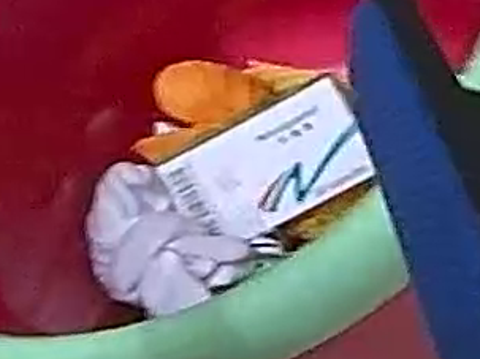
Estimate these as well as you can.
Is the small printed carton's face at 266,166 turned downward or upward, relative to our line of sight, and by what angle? 13° down
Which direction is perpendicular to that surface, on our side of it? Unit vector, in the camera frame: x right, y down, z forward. (-0.14, 0.23, -0.96)
